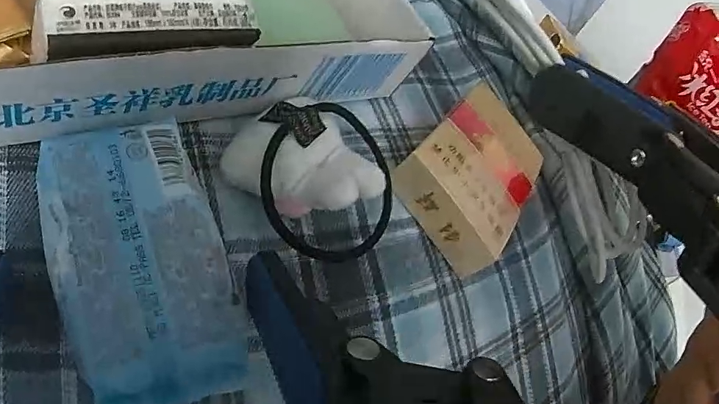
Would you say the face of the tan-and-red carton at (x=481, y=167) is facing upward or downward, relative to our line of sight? Upward.
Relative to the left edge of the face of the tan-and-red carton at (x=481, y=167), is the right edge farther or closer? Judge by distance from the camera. Farther.
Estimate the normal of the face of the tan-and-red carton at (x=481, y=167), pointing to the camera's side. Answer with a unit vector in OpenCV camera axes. (0.51, -0.44, -0.74)
